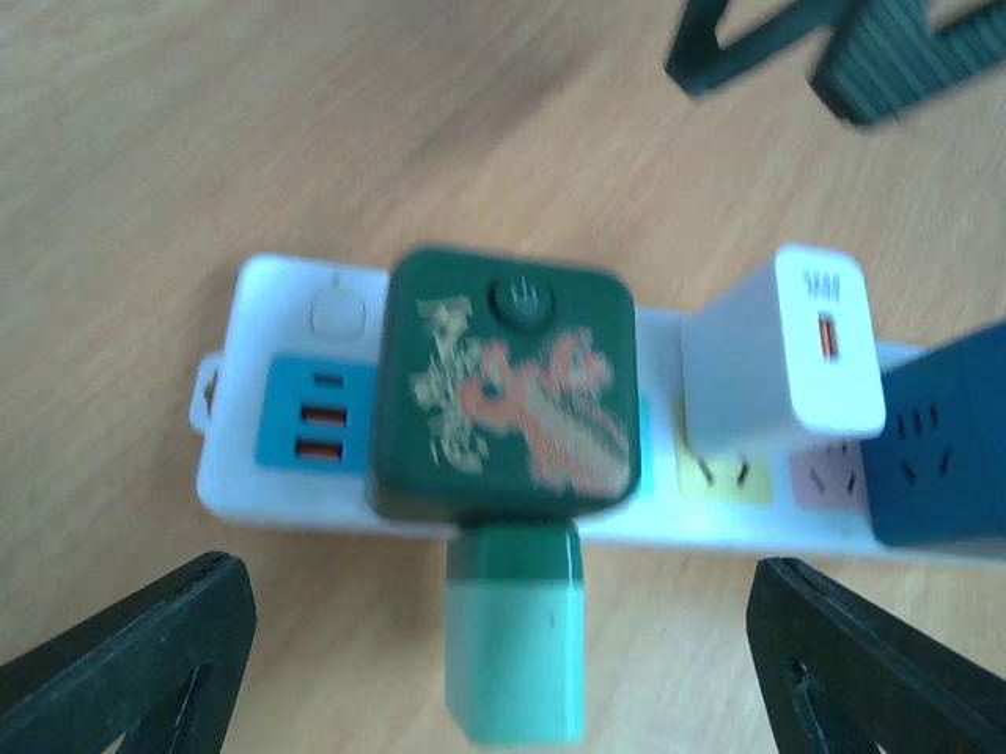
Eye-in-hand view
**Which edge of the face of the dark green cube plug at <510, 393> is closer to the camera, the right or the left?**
the left edge

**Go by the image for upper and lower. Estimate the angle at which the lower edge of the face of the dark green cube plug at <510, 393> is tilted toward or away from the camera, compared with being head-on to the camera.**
toward the camera by 17°

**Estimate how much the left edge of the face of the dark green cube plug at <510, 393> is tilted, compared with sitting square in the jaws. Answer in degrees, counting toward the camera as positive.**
13

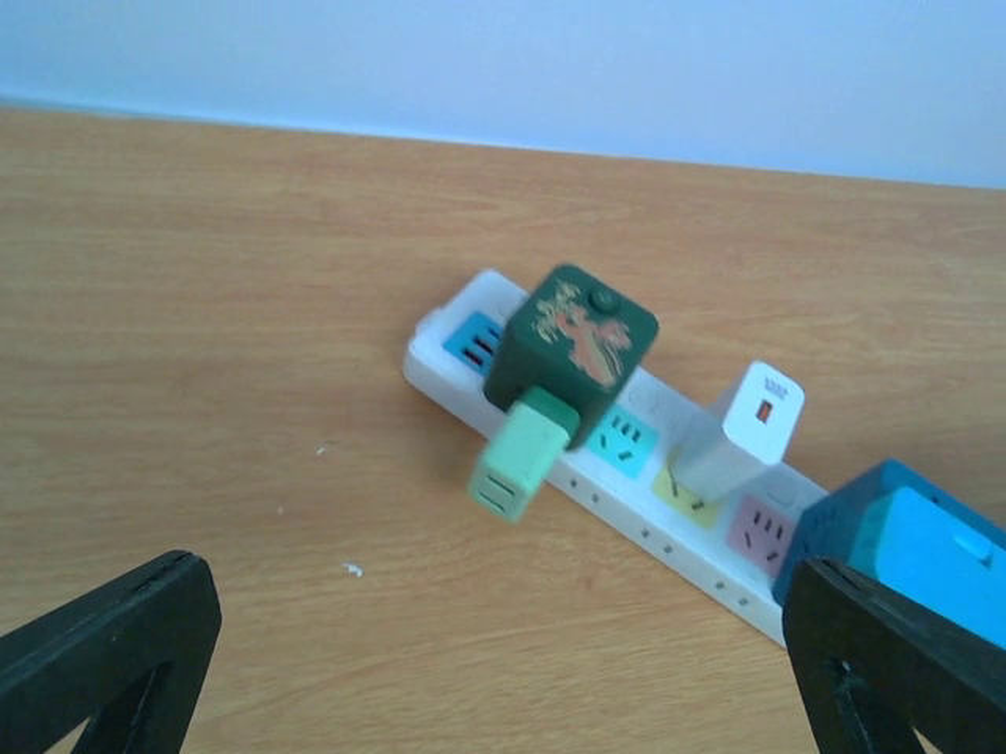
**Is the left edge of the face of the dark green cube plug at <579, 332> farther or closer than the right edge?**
closer

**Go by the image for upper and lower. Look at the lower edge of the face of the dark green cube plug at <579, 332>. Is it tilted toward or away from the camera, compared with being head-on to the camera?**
toward the camera

